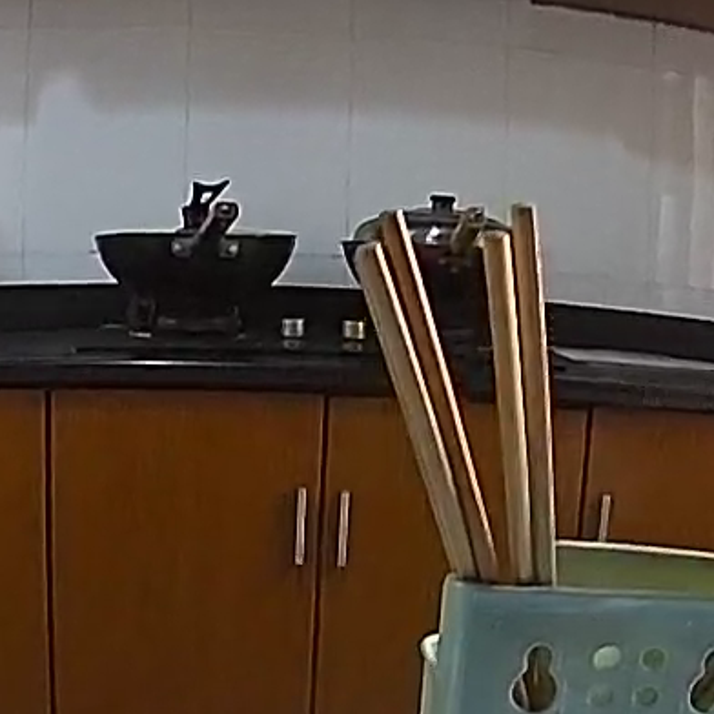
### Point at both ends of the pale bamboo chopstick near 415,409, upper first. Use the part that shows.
362,246 and 465,574

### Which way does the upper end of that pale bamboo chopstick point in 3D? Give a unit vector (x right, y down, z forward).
[-0.30, -0.89, -0.36]

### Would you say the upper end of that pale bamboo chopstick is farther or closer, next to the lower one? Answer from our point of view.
Closer

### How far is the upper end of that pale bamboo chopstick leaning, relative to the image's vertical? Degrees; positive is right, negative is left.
-18

